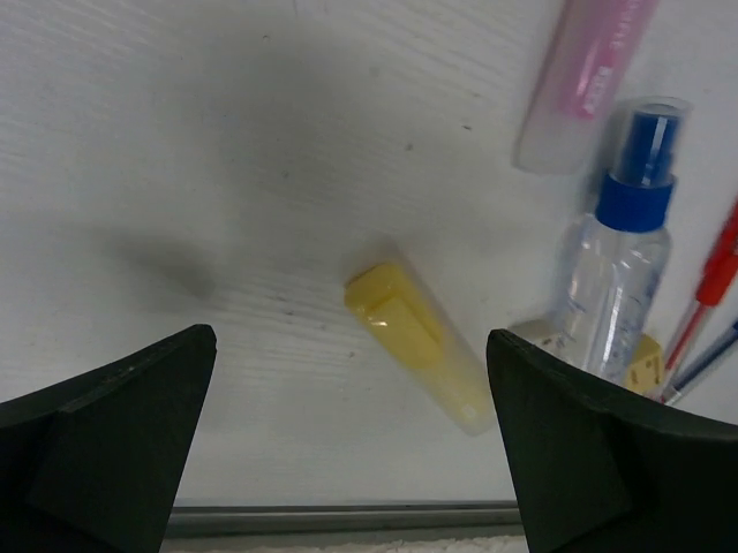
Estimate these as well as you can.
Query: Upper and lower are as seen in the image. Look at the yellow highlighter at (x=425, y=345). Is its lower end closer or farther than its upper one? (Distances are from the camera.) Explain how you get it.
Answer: Ends: lower (x=492, y=425); upper (x=362, y=271)
Axis, upper to lower (right, down, forward): [0.50, 0.60, 0.62]
Result: farther
